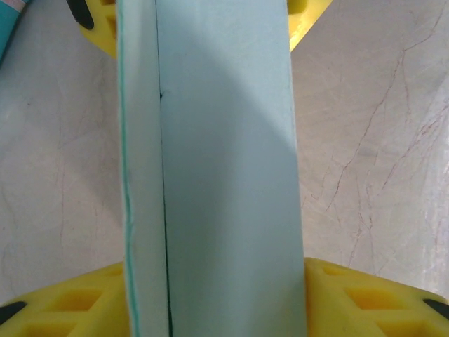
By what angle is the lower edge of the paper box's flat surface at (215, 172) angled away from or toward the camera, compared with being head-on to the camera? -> toward by 3 degrees
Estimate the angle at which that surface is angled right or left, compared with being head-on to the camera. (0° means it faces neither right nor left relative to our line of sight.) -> right by 7 degrees
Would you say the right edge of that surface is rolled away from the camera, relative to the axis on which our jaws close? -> yep
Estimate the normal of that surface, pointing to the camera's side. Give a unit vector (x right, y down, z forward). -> x=0.16, y=-0.07, z=-0.99
